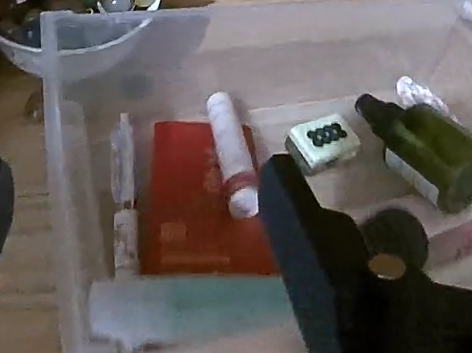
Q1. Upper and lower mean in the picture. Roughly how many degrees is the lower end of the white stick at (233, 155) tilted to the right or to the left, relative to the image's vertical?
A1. 14 degrees right

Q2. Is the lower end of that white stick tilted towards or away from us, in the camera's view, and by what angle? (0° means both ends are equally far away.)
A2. 44 degrees towards

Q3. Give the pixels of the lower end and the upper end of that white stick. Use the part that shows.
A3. (249, 219) and (217, 92)

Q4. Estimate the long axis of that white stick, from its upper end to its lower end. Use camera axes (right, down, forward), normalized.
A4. x=0.18, y=0.73, z=-0.66

